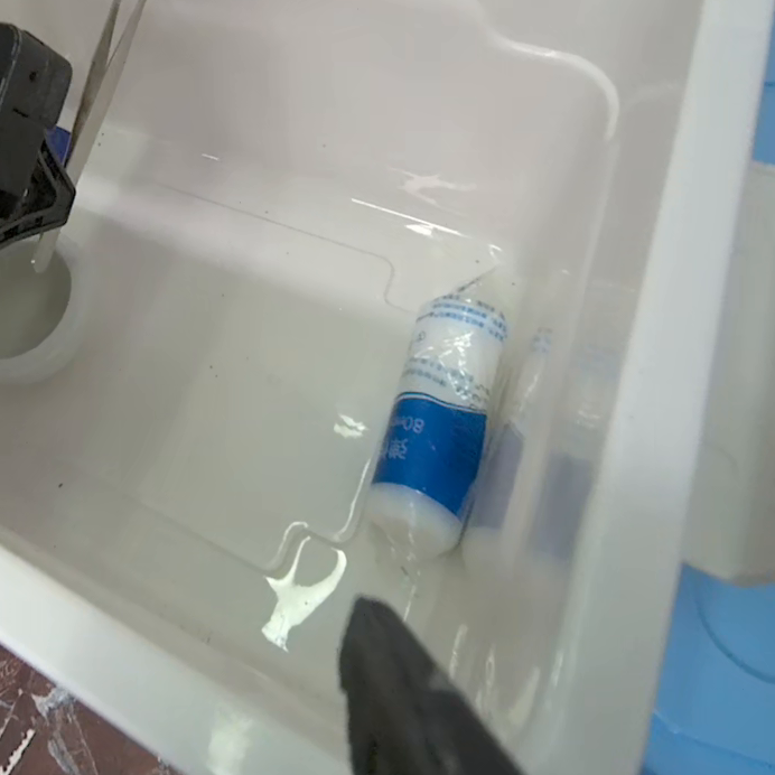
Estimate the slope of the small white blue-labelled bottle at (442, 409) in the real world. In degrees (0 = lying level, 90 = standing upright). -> 0°.
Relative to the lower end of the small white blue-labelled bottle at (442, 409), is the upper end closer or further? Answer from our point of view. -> Further.
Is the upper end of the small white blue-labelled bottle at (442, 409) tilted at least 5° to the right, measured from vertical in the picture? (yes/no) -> Yes.
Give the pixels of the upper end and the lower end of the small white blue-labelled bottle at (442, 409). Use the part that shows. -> (476, 270) and (406, 554)
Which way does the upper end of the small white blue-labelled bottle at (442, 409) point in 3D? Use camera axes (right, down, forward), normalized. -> [0.29, -0.89, 0.35]
